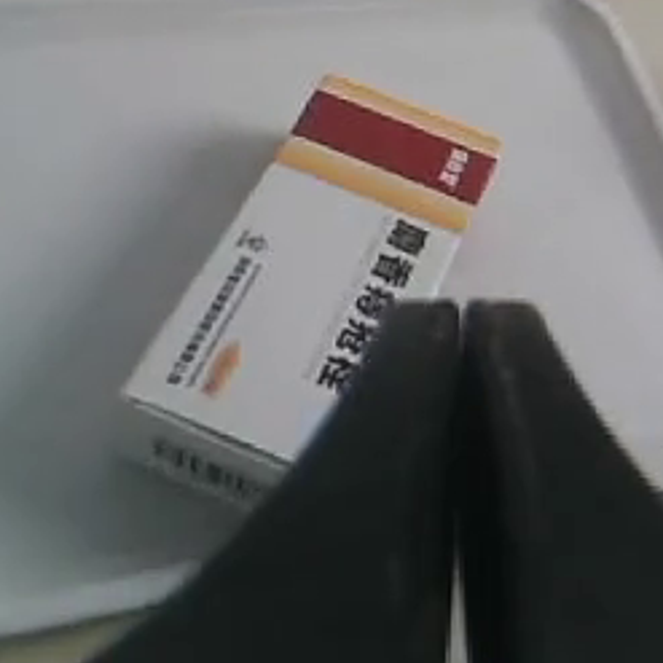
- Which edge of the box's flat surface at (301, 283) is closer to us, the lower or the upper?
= lower
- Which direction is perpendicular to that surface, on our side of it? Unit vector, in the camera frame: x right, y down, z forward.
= [0.10, -0.47, -0.88]
